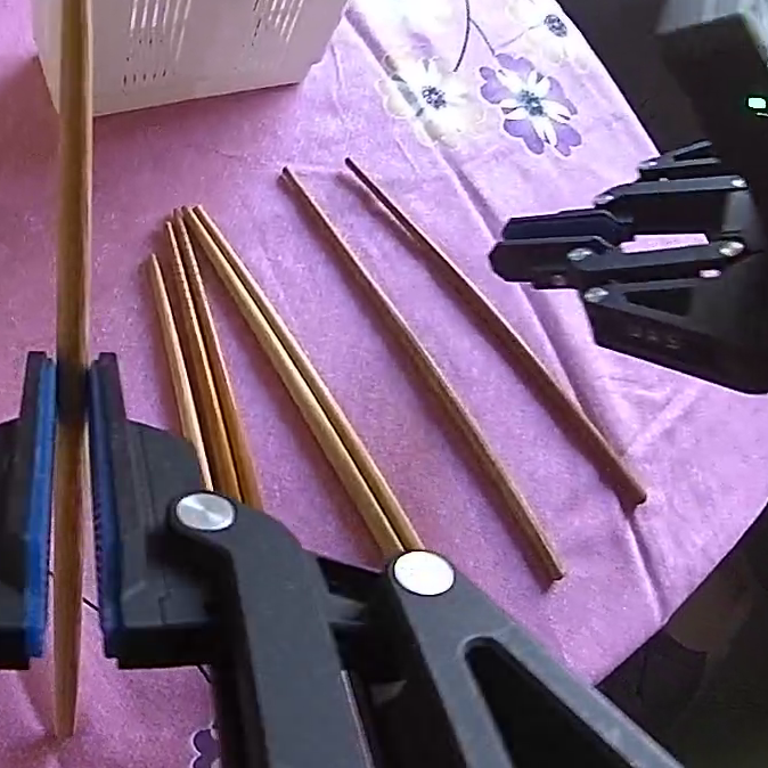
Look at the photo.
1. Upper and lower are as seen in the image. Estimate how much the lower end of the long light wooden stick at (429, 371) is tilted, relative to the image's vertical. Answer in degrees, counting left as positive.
-34
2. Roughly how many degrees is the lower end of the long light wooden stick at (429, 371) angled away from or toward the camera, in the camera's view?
Away by 4 degrees
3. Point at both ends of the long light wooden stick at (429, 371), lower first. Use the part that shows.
(557, 579) and (282, 170)
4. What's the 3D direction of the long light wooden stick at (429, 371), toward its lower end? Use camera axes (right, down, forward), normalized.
[0.58, 0.82, 0.03]
